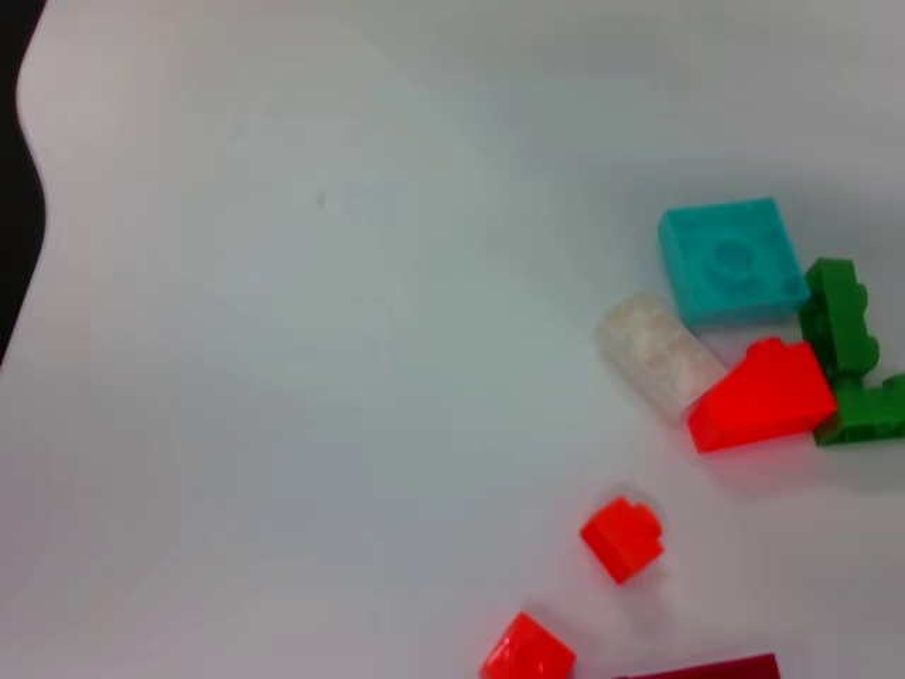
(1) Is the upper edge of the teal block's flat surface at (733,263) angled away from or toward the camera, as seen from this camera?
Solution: away from the camera
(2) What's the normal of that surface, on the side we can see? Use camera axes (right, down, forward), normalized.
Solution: [0.05, -0.40, -0.92]
